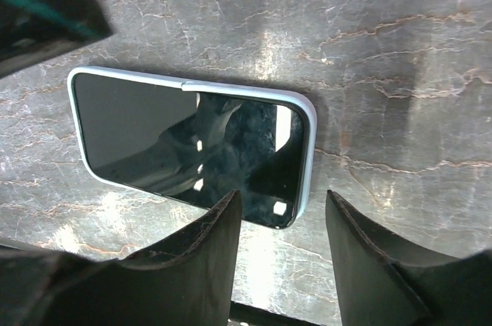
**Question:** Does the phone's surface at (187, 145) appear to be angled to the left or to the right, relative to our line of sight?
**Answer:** to the left

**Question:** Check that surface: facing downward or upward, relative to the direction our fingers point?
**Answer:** upward

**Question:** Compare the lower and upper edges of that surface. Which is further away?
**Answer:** the lower edge

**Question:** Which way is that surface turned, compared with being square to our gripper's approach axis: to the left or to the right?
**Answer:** to the left

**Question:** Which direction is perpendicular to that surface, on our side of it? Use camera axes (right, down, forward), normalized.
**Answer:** [-0.39, 0.40, -0.83]

